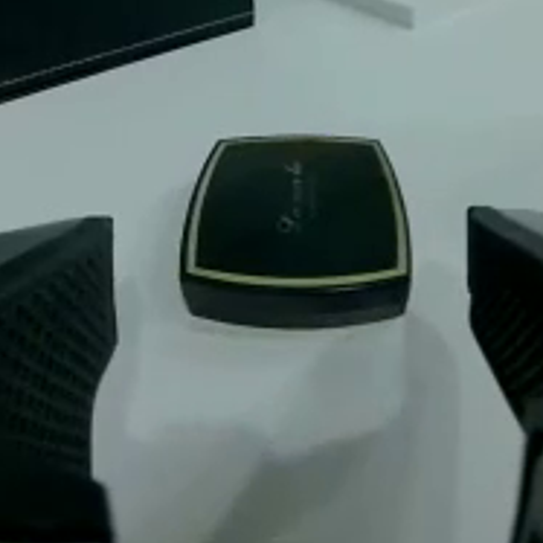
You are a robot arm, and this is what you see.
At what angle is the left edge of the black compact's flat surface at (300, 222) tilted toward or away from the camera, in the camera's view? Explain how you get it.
Normal (right, down, forward): x=-0.04, y=-0.57, z=-0.82
Result: 0°.
